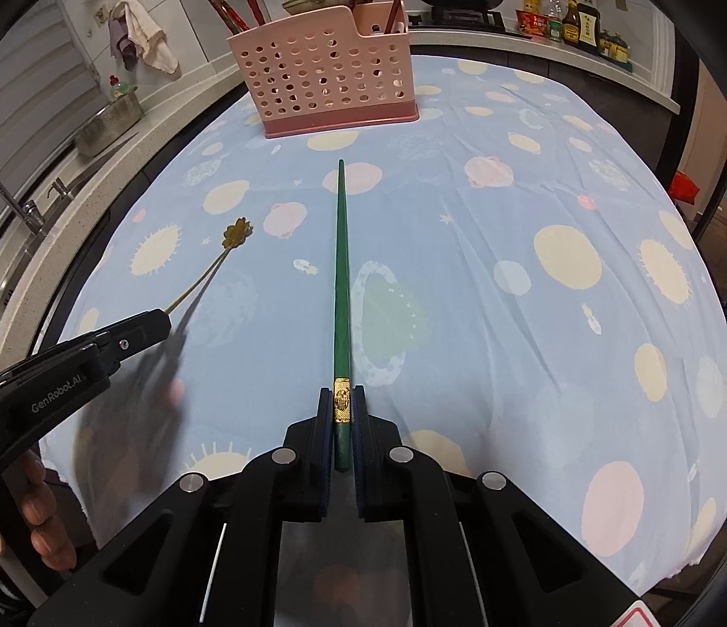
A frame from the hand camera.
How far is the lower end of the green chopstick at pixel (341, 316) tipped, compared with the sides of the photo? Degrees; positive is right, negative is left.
0

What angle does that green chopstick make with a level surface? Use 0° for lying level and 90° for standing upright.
4 deg.

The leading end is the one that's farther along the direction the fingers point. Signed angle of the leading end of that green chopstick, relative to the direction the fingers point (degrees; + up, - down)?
42

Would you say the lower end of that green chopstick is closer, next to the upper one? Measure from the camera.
Yes.

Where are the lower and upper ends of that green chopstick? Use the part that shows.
(341, 471) and (342, 160)

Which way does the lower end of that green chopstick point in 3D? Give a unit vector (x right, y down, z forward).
x=0.04, y=0.82, z=-0.57

